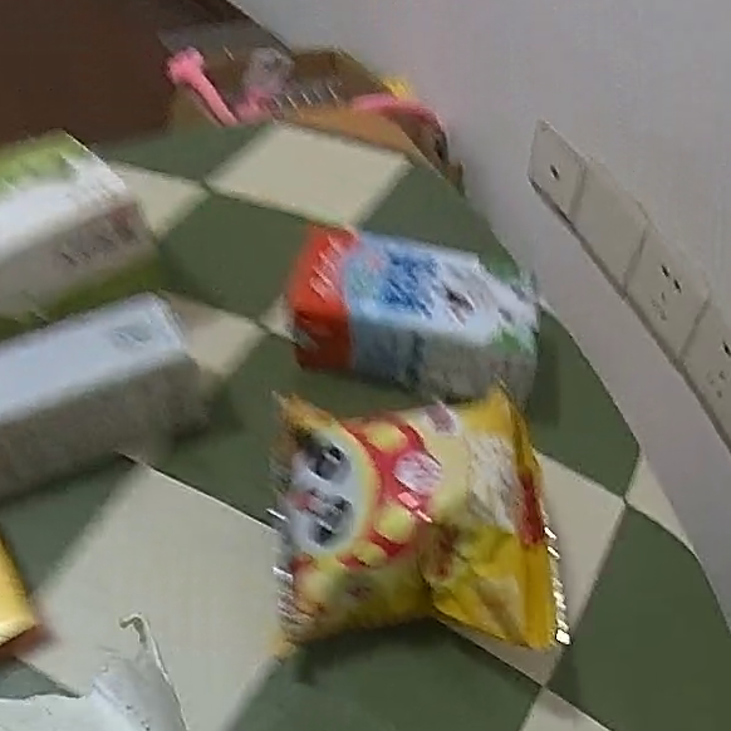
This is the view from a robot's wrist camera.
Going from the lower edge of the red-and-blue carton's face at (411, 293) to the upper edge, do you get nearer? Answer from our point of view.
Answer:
Nope.
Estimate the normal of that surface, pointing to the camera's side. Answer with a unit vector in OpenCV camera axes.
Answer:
(0.04, -0.67, -0.74)
